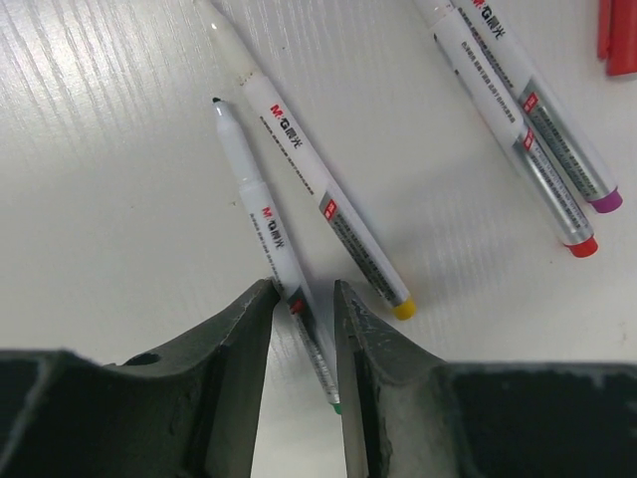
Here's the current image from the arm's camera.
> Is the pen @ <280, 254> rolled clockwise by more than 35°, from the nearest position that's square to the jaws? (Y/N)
N
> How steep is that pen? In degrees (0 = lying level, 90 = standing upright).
2°
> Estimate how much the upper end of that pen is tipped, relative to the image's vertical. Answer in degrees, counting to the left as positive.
22
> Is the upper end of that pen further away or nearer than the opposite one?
Nearer
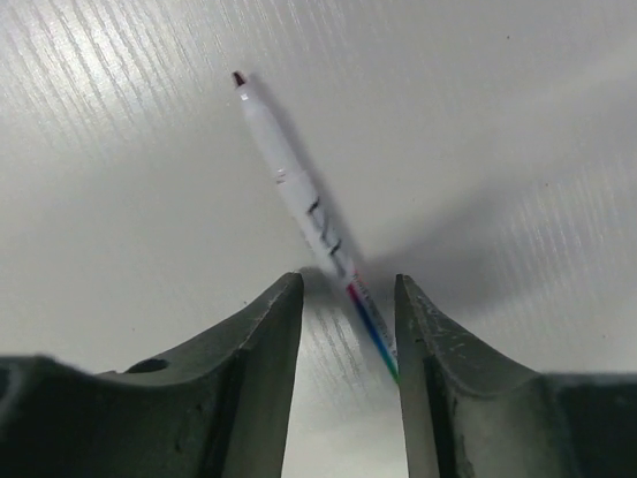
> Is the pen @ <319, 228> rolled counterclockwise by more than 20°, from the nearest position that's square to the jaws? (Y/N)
Y
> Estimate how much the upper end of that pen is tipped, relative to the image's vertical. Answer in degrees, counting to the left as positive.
29
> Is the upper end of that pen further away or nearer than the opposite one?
Nearer
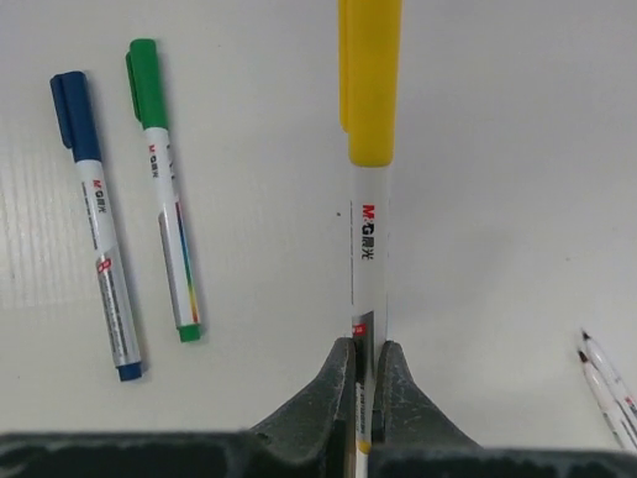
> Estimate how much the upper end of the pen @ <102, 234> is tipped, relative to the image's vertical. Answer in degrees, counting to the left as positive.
12
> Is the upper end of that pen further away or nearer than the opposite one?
Further away
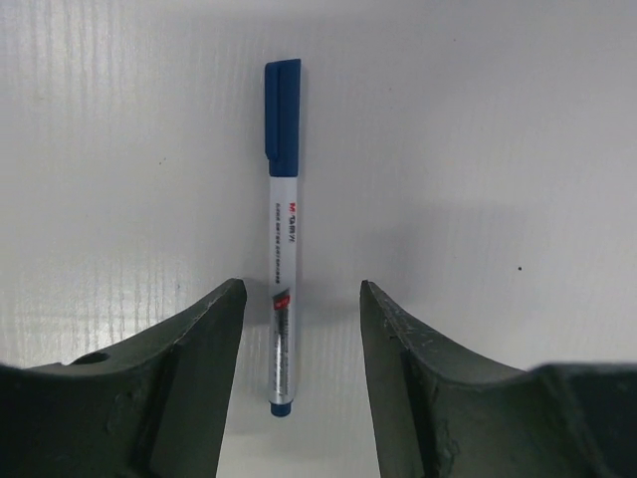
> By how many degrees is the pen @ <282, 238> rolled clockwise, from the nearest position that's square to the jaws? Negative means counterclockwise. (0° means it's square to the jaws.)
2
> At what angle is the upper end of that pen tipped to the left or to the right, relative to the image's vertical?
0°
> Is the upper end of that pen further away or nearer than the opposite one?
Nearer
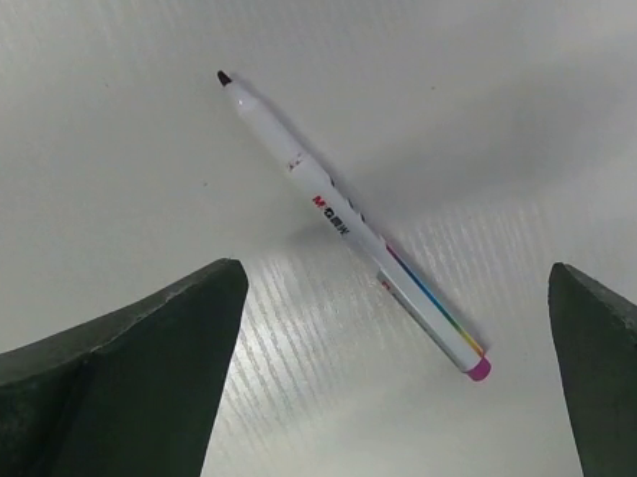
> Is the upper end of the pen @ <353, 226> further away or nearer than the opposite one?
Nearer
